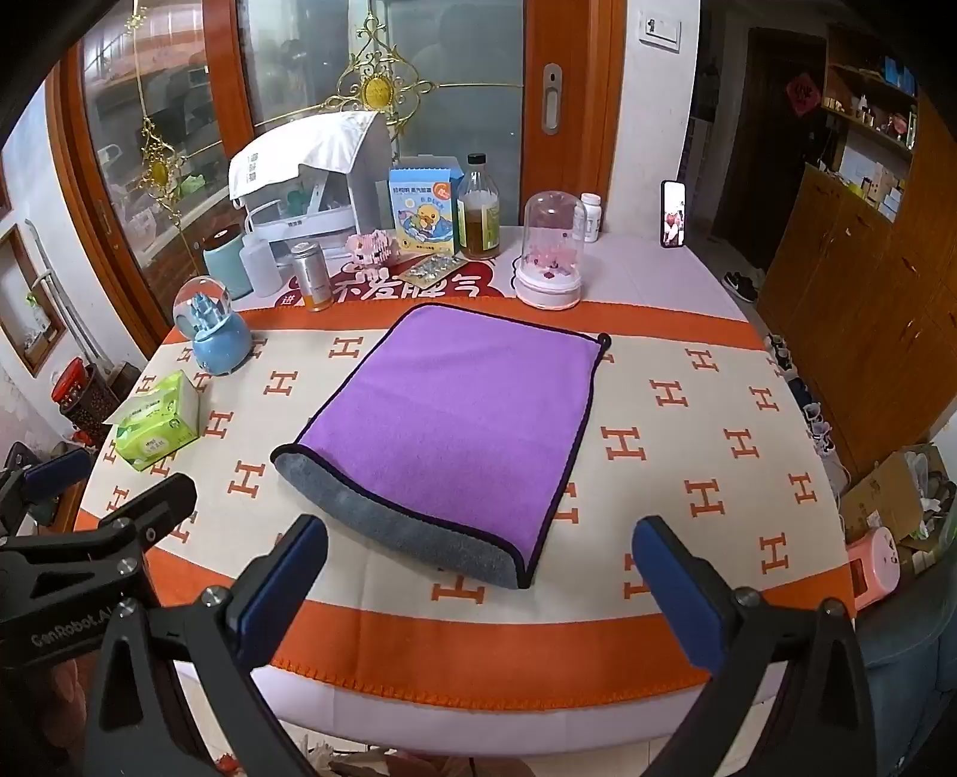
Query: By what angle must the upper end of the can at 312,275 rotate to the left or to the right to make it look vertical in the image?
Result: turn it to the right by 15 degrees
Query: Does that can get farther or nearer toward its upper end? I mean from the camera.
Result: nearer
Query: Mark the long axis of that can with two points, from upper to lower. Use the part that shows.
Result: 303,240 and 321,309
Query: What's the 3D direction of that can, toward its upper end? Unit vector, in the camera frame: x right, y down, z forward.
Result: x=-0.04, y=-0.76, z=-0.65
